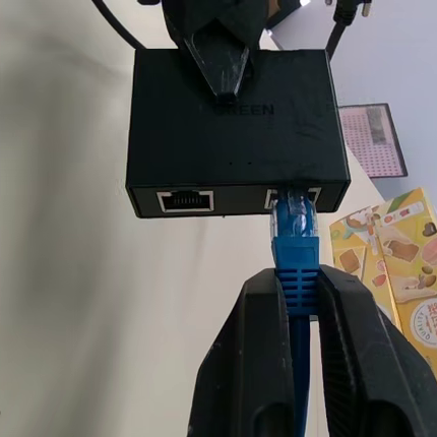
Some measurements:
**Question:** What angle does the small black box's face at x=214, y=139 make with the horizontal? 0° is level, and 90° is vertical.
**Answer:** 50°

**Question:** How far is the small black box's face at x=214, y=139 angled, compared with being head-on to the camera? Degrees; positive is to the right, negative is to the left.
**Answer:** 0

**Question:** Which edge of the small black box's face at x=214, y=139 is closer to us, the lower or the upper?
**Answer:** lower

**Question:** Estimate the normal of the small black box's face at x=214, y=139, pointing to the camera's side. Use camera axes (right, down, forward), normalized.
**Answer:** [0.01, -0.33, -0.94]

